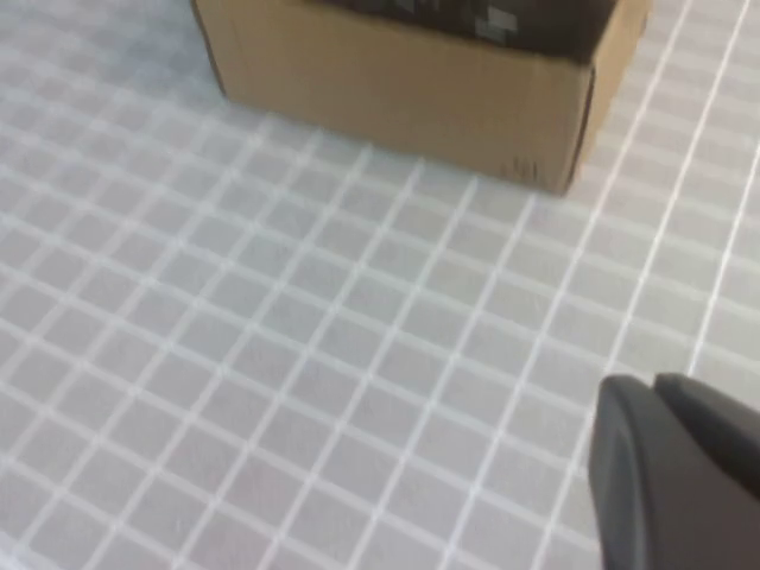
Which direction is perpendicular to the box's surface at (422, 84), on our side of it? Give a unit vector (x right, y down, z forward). x=-0.41, y=0.80, z=-0.44
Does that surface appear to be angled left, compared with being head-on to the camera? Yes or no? yes
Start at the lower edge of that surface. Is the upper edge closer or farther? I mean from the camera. closer
